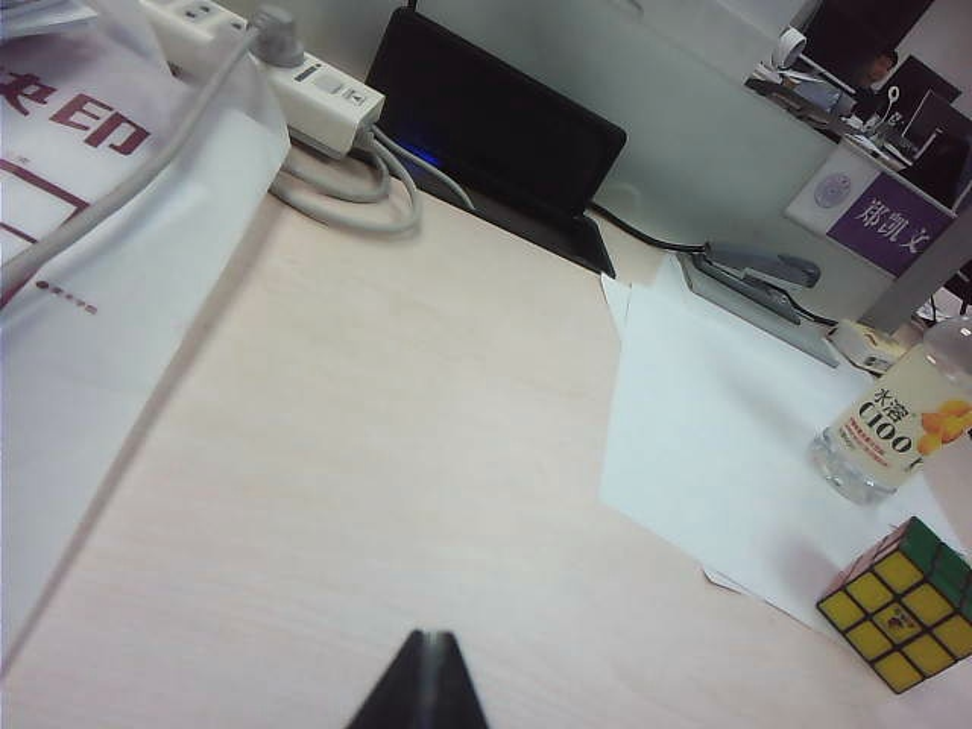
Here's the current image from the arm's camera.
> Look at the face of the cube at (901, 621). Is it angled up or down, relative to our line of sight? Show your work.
Normal (right, down, forward): x=-0.67, y=0.11, z=-0.74
Result: Down
